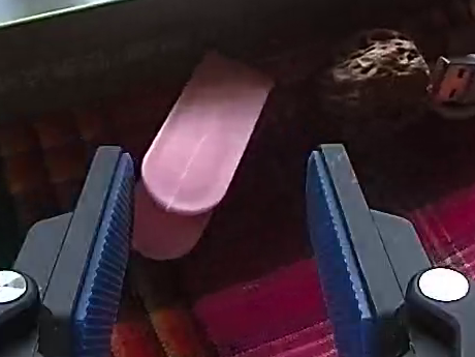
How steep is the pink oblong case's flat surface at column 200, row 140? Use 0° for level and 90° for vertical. 1 deg
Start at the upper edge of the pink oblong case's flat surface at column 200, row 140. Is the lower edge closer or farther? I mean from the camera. closer
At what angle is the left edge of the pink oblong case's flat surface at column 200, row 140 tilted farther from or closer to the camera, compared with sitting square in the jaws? closer by 8 deg
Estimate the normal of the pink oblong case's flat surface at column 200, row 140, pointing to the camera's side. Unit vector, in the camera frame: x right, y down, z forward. [0.17, -0.48, -0.86]
